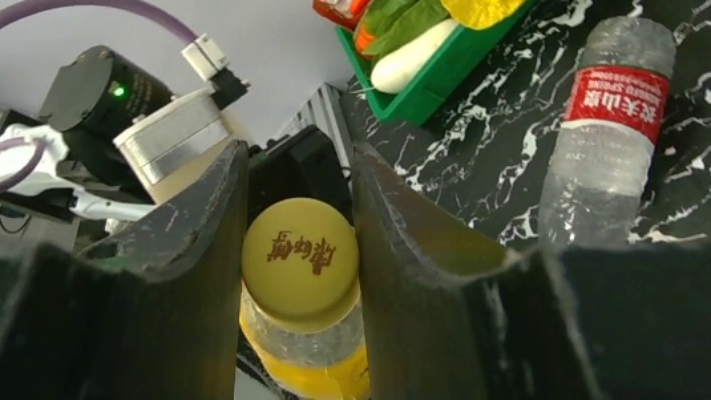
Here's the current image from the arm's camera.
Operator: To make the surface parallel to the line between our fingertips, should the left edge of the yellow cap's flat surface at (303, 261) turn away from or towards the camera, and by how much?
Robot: turn it towards the camera by 2 degrees
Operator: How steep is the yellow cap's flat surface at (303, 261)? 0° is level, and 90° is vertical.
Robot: 51 degrees
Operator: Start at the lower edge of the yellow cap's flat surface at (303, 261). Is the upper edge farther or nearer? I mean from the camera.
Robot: farther
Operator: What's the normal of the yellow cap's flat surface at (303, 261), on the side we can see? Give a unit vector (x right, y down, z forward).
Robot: x=0.03, y=-0.33, z=-0.94
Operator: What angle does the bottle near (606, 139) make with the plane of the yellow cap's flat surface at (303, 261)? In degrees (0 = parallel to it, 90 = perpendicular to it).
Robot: 23 degrees
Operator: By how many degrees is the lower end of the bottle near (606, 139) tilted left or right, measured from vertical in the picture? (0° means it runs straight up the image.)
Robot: left by 14 degrees
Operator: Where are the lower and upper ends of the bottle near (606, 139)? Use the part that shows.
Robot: (576, 258) and (635, 18)
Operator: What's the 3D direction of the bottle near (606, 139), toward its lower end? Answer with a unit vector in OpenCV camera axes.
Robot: x=-0.30, y=0.95, z=0.08
